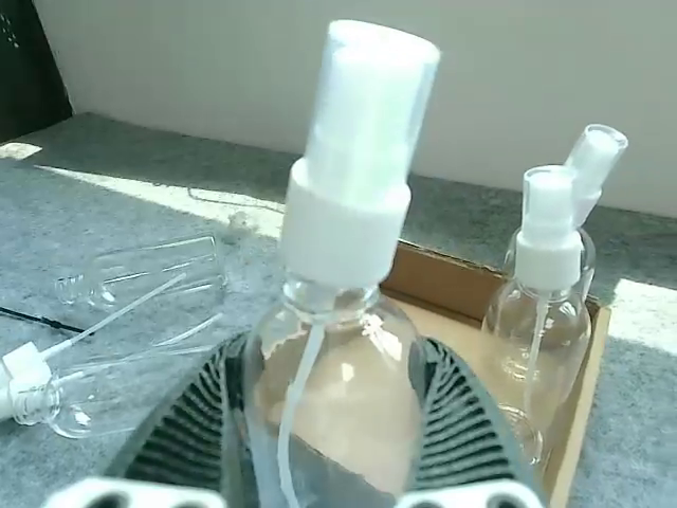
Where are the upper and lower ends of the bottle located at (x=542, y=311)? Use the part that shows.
(x=549, y=166) and (x=534, y=463)
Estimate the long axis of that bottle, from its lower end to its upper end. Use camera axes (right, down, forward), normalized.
x=-0.19, y=-0.82, z=-0.54
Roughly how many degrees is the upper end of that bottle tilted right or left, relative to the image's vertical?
3 degrees right
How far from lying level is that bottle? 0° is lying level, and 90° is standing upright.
82 degrees
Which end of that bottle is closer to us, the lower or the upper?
the upper end
